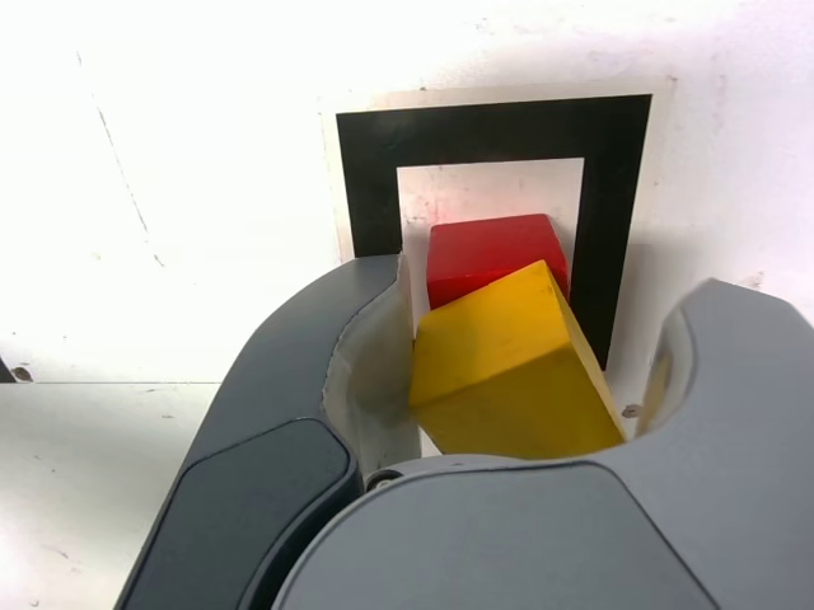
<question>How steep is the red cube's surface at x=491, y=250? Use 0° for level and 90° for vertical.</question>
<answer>89 degrees.</answer>
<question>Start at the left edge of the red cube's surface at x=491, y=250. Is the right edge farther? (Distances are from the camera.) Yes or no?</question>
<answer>No.</answer>
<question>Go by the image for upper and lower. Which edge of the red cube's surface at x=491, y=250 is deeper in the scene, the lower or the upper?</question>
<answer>Upper.</answer>
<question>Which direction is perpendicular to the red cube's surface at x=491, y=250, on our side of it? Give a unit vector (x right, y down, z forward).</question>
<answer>(-0.15, -0.84, -0.51)</answer>
